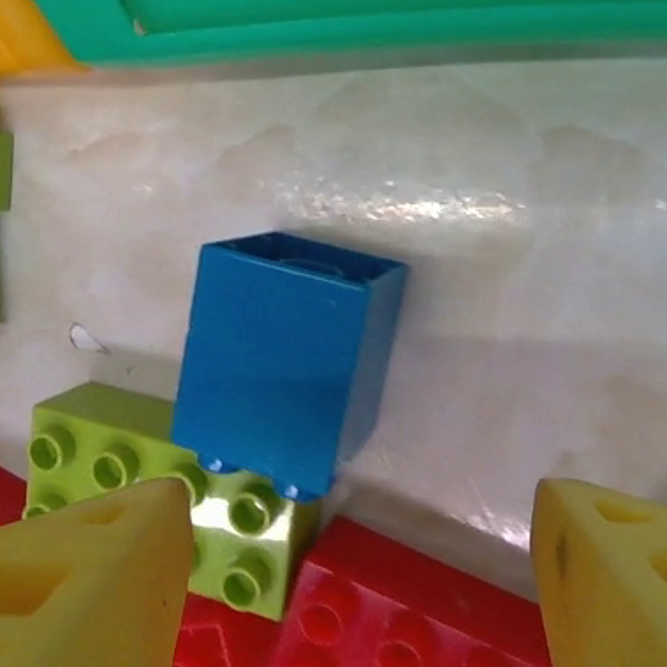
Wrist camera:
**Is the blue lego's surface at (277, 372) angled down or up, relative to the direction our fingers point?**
Up

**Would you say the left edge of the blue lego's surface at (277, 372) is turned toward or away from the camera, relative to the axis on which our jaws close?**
Away

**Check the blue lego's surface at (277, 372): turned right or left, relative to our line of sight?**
Left

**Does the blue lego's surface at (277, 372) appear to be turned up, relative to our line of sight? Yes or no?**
No

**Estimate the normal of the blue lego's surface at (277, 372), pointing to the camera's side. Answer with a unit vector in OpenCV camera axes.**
[-0.30, 0.21, -0.93]

